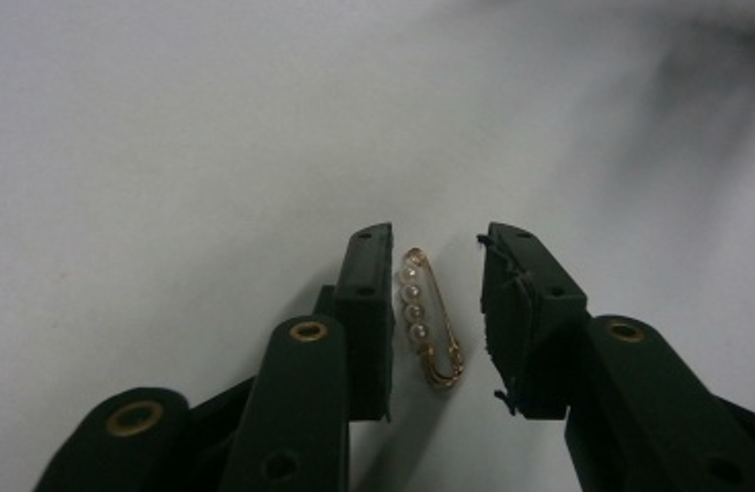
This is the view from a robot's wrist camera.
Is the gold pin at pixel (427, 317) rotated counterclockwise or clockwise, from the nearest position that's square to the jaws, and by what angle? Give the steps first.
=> Ends: upper (408, 249); lower (447, 389)
Axis, lower to upper (right, down, forward): x=-0.22, y=-0.87, z=0.44
Fingers: x=0.04, y=-0.30, z=0.95
Result: CCW by 19°
